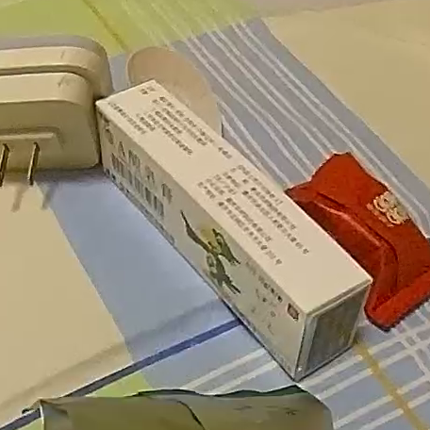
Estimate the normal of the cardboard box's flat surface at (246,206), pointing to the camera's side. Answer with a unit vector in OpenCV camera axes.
[0.04, -0.69, -0.72]
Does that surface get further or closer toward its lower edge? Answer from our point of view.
Closer
